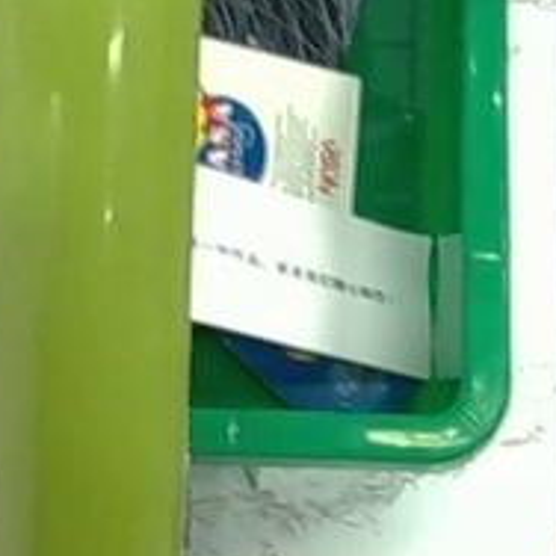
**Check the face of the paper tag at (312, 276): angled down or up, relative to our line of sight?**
Up.

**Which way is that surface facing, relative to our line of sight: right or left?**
Right.

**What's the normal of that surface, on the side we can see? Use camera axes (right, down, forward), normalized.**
[0.56, -0.33, -0.76]

